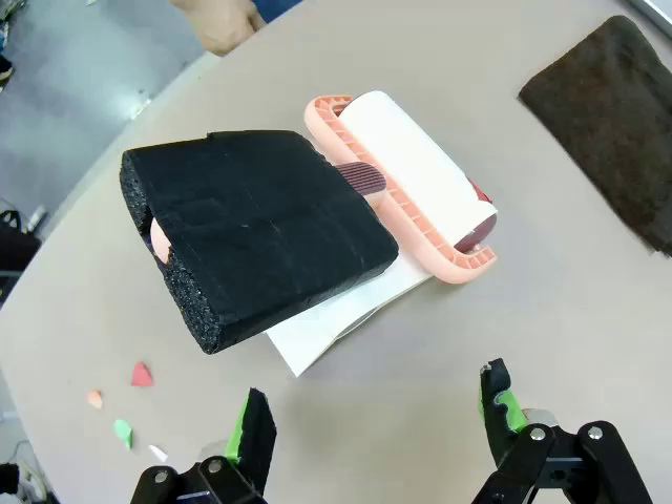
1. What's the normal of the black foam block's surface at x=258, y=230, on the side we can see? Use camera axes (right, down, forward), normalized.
(0.41, -0.58, -0.71)
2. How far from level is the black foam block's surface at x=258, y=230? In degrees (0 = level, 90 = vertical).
44°
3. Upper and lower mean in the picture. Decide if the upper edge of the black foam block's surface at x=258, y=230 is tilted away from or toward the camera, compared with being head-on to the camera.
away
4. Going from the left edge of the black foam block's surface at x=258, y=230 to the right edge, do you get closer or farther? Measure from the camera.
farther
